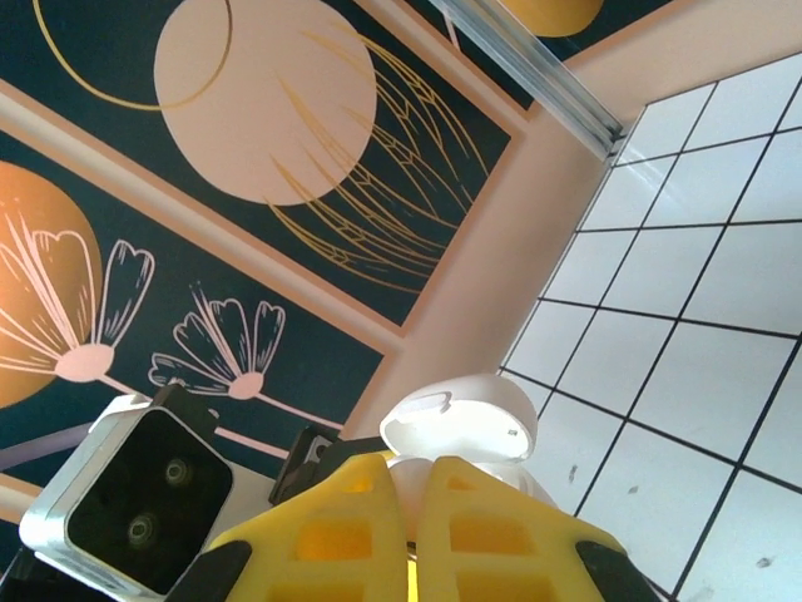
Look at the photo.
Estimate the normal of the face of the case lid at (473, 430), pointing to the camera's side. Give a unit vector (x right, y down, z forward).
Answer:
[-0.48, 0.58, -0.66]
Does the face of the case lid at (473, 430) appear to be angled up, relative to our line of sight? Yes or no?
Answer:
No
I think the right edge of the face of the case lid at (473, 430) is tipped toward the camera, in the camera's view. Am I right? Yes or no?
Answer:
Yes
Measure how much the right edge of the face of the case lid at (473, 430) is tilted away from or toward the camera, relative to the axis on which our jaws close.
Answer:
29° toward
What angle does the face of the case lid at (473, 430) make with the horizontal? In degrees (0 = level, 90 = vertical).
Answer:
71°
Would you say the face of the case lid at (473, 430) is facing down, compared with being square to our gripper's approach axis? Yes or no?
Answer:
Yes
